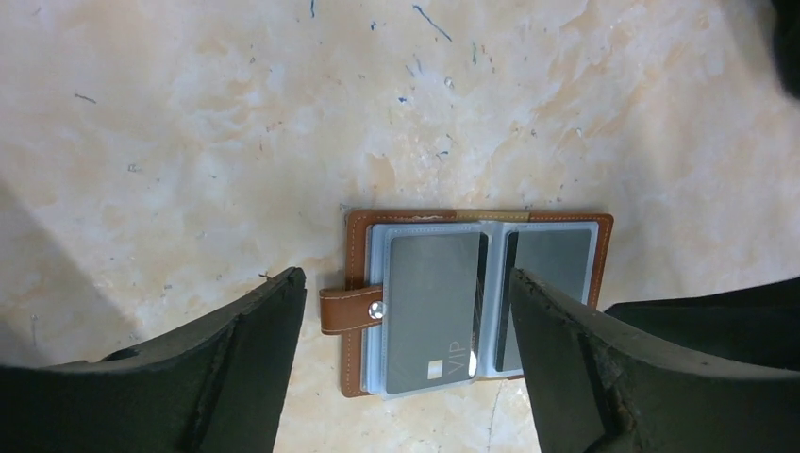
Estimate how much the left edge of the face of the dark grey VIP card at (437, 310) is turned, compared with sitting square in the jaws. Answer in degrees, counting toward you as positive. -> 18
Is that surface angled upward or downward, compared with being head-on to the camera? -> downward
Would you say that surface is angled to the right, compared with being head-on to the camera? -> yes
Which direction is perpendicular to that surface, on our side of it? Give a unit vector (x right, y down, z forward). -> [0.30, 0.21, -0.93]
